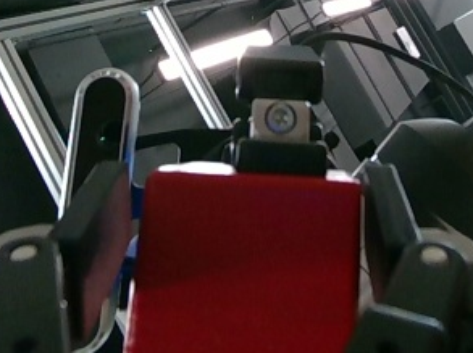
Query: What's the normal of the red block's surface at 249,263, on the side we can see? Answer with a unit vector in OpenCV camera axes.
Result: x=-0.07, y=-0.02, z=-1.00
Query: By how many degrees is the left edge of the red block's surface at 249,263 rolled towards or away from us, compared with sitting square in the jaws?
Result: 1 degree towards us
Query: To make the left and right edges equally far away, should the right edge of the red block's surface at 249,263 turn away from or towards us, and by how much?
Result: Turn it 3 degrees away from us
